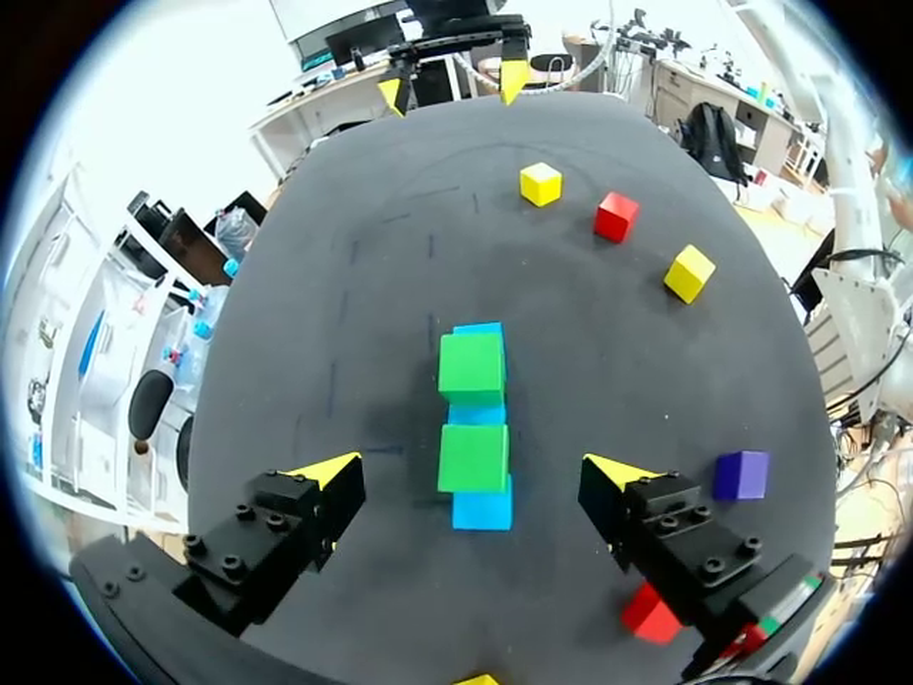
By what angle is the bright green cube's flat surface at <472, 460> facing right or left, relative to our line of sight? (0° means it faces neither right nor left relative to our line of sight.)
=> 7 degrees left
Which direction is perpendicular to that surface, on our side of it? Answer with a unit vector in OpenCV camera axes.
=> x=-0.18, y=-0.44, z=-0.88
